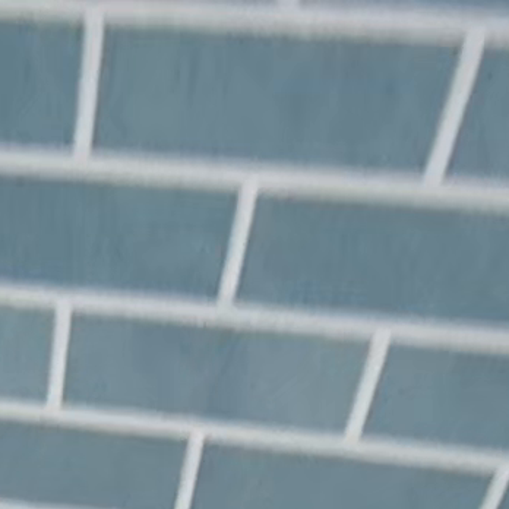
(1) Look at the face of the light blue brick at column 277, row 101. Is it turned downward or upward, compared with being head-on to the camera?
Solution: down
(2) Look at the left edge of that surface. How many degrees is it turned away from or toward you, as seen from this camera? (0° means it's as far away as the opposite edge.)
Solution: 2° toward
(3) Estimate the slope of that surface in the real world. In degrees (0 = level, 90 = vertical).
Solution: 89°
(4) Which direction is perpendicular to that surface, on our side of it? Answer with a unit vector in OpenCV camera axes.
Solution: [0.02, 0.25, -0.97]
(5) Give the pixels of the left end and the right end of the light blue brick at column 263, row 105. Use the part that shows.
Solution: column 97, row 98 and column 440, row 113
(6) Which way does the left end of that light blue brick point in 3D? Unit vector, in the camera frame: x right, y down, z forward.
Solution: [-0.99, -0.14, -0.05]
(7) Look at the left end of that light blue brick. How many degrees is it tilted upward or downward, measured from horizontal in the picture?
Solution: 3° up
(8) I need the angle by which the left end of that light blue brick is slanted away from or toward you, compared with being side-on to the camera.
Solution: 2° toward
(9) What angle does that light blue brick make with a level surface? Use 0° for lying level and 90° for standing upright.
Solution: 0°
